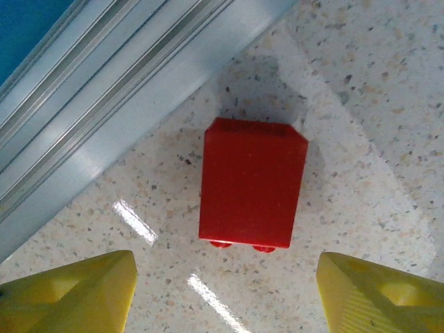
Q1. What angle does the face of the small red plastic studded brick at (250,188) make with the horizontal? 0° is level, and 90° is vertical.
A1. 2 deg.

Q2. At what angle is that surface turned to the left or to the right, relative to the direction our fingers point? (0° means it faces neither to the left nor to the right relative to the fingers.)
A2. Left by 3 deg.

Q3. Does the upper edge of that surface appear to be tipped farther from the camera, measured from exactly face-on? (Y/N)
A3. N

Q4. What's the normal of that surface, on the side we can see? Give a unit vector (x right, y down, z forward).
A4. x=-0.08, y=0.26, z=-0.96

